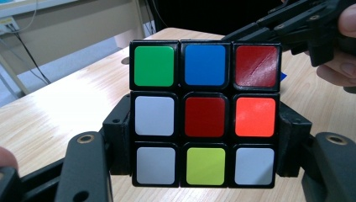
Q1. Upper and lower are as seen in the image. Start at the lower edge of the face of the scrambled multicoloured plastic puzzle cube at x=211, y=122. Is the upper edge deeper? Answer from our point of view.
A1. no

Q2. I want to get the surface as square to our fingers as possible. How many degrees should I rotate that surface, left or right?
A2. turn it right by 3°

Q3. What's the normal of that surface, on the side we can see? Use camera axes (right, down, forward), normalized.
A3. [-0.06, 0.11, -0.99]

